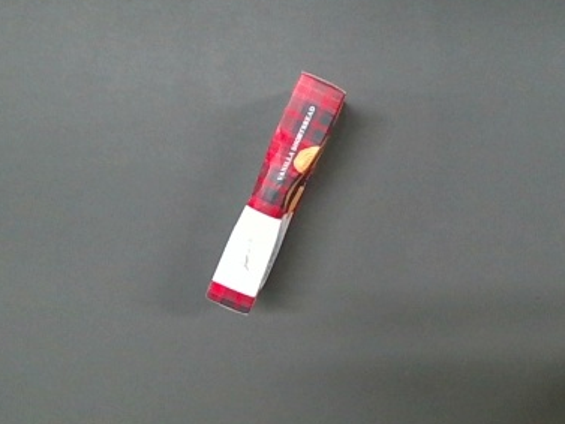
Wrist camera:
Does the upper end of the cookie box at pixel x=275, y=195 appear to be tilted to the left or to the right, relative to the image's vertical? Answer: To the right.
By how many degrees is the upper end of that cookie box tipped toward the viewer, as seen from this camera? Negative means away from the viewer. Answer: 8
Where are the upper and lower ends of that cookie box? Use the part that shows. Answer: x=326, y=81 and x=225, y=307
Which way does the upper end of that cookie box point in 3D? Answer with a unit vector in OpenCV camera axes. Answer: x=0.41, y=-0.90, z=-0.16
